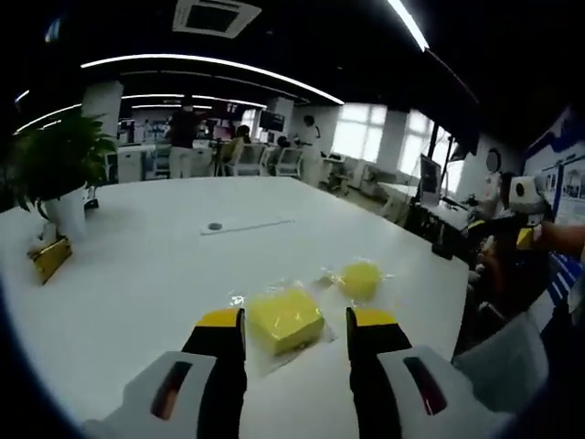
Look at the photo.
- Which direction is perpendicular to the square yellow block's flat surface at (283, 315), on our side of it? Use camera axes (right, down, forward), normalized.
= (0.14, -0.92, -0.37)
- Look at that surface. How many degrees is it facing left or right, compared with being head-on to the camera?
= 8° right
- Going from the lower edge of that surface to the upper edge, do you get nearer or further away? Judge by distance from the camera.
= Further away
